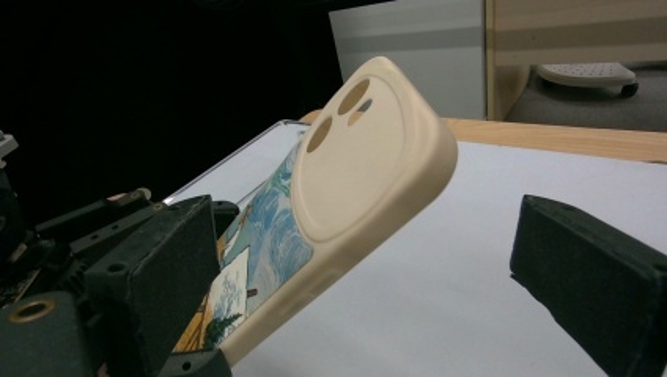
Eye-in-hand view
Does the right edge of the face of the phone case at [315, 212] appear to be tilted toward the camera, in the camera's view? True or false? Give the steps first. Normal (right, down, forward): x=-0.75, y=-0.44, z=-0.50
Result: True.
